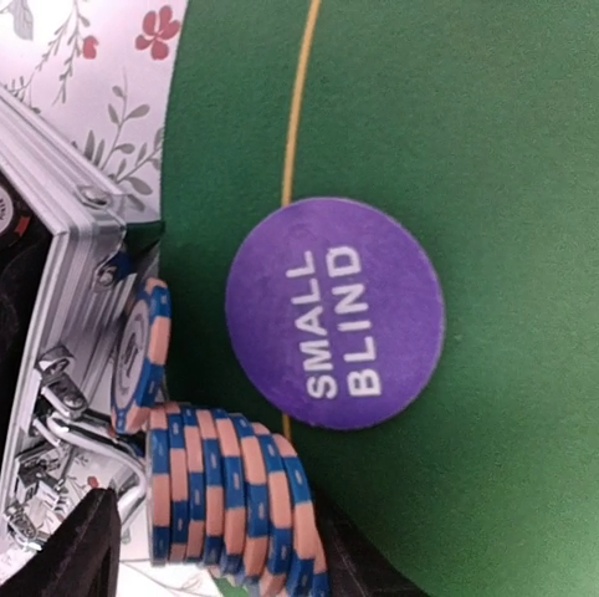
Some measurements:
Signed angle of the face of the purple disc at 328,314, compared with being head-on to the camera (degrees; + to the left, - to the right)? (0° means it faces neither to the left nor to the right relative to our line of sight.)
21
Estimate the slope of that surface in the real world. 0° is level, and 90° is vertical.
1 degree
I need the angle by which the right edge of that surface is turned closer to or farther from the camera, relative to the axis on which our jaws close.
36 degrees closer to the camera
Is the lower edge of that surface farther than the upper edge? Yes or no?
Yes
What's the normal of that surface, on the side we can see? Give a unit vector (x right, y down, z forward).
x=-0.41, y=0.15, z=-0.90
